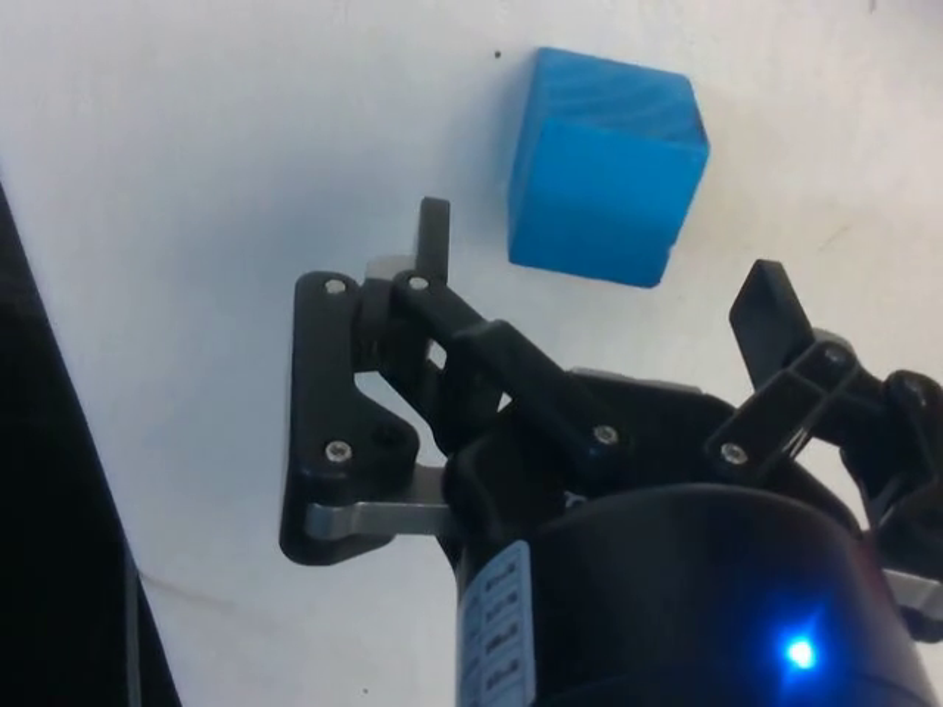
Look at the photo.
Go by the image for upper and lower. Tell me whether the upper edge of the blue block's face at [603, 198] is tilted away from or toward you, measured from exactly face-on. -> Toward.
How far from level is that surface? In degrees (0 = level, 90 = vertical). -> 1 deg.
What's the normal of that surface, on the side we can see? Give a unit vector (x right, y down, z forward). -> [-0.07, 0.64, -0.76]
